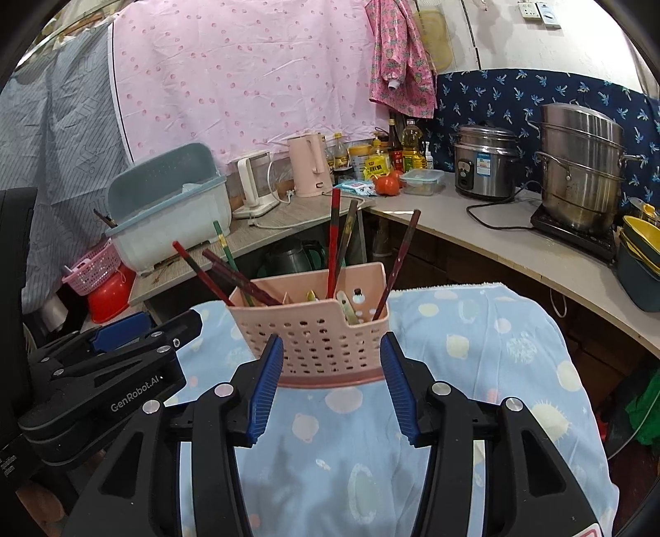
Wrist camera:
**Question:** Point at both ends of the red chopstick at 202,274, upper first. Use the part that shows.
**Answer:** 173,241 and 232,306

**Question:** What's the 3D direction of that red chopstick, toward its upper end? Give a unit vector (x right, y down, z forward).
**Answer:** x=-0.36, y=-0.68, z=-0.64

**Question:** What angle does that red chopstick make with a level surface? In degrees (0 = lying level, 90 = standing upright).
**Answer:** 76 degrees.

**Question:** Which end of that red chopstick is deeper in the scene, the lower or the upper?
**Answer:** Lower.

